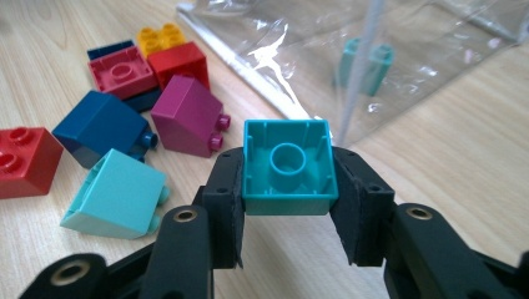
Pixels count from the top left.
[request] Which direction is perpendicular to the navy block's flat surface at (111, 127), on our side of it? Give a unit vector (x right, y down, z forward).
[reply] x=0.74, y=-0.20, z=-0.65
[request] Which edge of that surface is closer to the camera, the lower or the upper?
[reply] The lower edge.
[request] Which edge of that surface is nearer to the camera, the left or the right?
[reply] The left edge.
